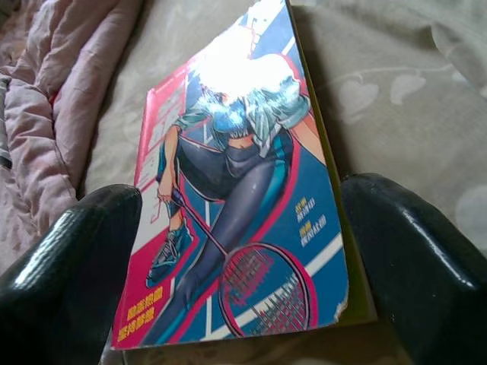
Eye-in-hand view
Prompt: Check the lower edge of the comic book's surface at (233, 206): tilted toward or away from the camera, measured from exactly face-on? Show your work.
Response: Normal (right, down, forward): (-0.64, -0.34, -0.69)
Result: Toward the camera

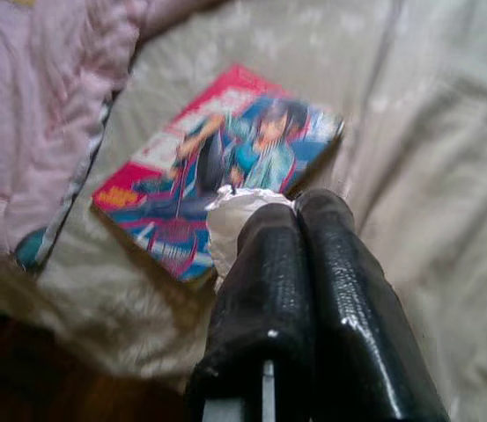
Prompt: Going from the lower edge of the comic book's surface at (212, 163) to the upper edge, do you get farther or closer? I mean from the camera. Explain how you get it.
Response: Normal (right, down, forward): (-0.18, -0.46, -0.87)
Result: Farther

